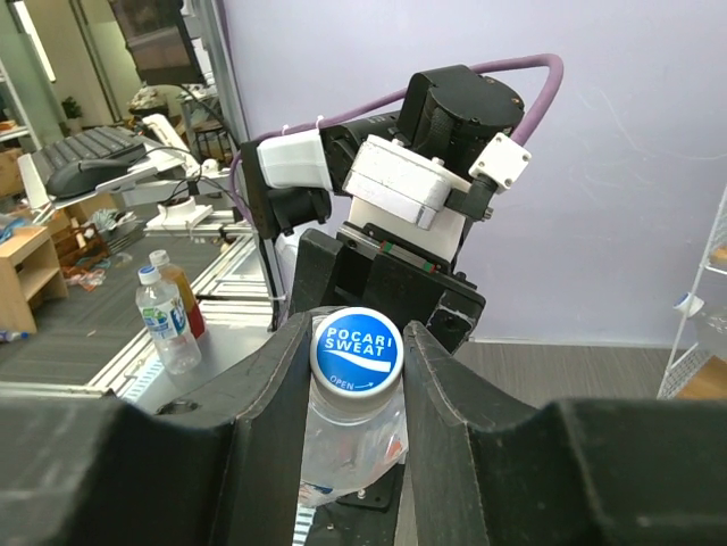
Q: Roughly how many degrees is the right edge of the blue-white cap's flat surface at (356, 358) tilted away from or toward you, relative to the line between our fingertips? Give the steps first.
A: Normal (right, down, forward): x=0.05, y=-0.38, z=-0.92
Line between the fingertips: x=1.00, y=0.01, z=0.00
Result: Away by 3°
